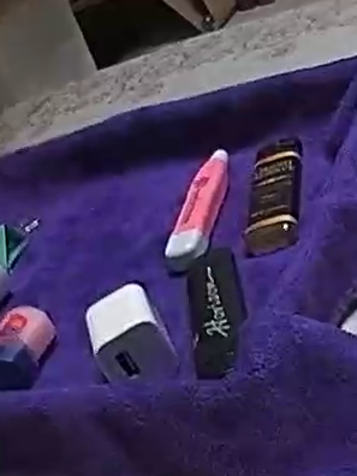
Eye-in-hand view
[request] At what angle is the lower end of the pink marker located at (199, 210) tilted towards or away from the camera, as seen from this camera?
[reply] Towards by 53 degrees
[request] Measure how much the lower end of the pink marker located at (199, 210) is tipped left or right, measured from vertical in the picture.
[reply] Left by 21 degrees
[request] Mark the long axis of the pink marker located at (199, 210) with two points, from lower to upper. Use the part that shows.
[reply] (176, 271) and (223, 149)
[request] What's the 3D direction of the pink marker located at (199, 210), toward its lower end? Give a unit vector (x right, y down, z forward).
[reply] (-0.23, 0.60, -0.77)
